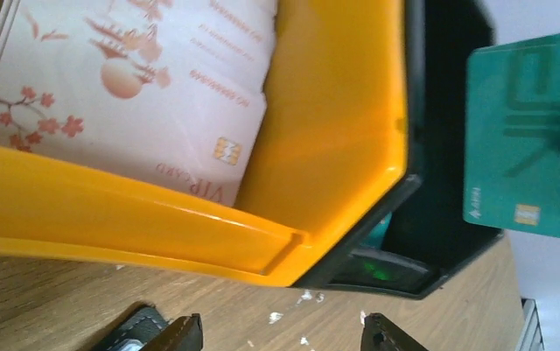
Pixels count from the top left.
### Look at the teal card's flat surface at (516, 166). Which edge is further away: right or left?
left

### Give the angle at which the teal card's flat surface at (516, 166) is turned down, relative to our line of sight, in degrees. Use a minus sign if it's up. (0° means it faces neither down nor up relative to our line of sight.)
23

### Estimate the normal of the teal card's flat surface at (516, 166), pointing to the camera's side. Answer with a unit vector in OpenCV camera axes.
[-0.67, 0.41, -0.62]

